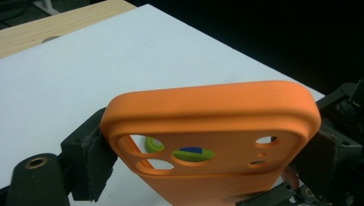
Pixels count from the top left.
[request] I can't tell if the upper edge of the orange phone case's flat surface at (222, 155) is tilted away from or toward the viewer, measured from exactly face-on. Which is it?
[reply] toward
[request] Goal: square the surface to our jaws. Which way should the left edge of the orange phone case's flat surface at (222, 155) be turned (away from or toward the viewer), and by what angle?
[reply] turn it toward the viewer by 3°
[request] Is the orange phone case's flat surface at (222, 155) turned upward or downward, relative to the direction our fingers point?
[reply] down
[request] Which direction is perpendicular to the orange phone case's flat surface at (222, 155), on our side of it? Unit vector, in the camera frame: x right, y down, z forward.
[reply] (-0.06, 0.75, -0.66)
